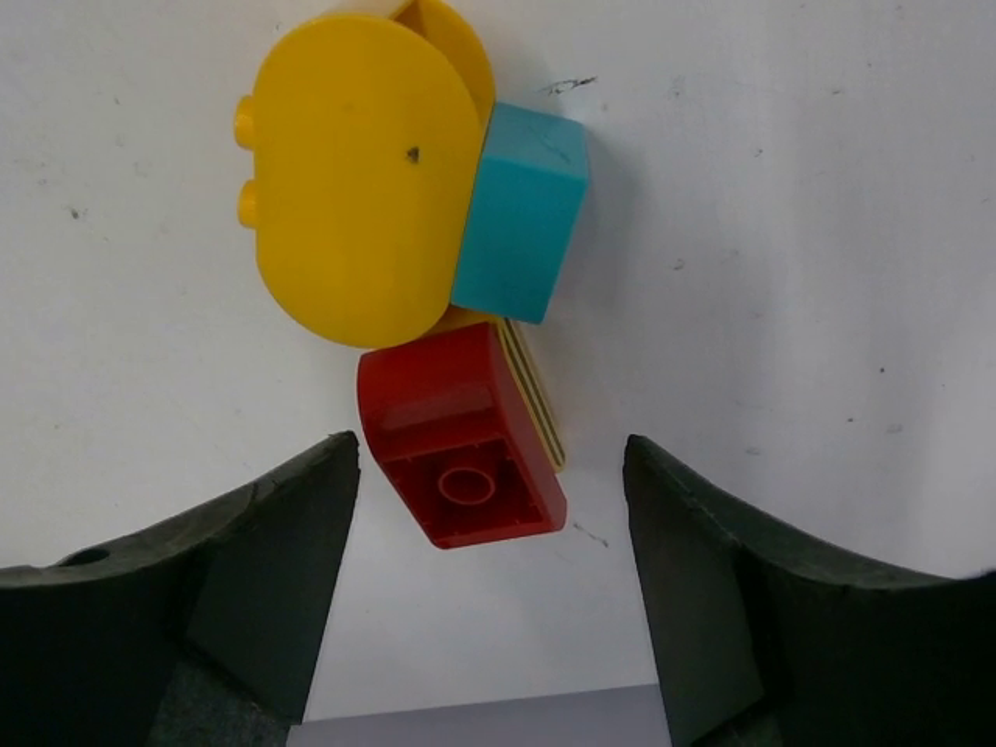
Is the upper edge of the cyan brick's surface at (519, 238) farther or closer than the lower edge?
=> closer
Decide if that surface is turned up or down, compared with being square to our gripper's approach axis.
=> up
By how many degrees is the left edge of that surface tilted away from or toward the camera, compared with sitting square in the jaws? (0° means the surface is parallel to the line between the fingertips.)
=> 1° away
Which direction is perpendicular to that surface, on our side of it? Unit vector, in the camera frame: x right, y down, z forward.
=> [-0.04, 0.62, -0.78]
